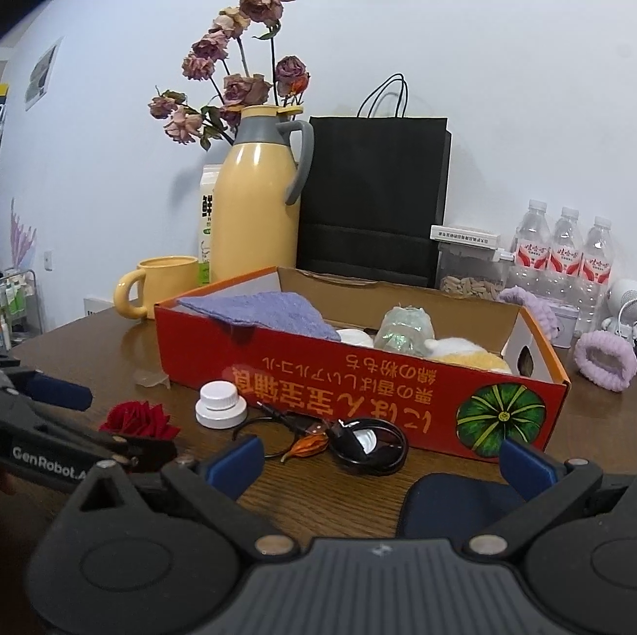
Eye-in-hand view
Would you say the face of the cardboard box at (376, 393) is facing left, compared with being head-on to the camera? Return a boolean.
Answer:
True
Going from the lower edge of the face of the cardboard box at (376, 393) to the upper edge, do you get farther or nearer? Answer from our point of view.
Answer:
Nearer.
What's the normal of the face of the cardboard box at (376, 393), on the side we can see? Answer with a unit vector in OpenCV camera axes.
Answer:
x=-0.38, y=0.29, z=-0.88
